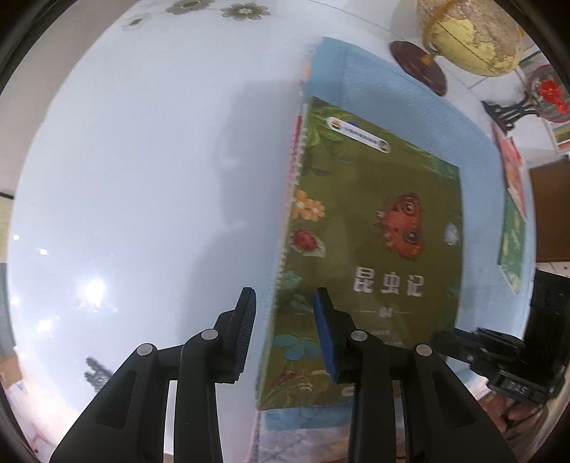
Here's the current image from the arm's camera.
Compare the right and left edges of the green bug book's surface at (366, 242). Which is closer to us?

The left edge

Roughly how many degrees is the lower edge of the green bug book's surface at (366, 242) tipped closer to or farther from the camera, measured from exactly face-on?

4° closer to the camera

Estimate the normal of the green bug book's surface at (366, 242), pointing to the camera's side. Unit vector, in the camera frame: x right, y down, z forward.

x=0.20, y=-0.10, z=-0.97

